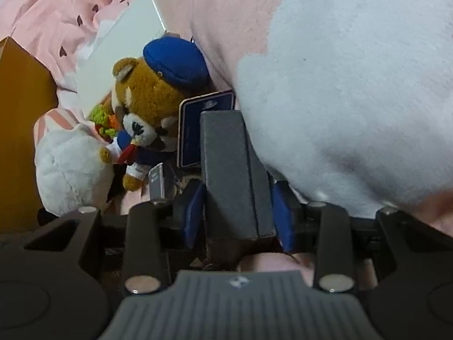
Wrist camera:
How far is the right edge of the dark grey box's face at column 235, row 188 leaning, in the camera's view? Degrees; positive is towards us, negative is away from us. 7
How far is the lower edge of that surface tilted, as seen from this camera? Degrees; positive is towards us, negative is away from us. 18
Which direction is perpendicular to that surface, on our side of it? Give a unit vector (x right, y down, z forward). x=-0.14, y=-0.36, z=-0.92
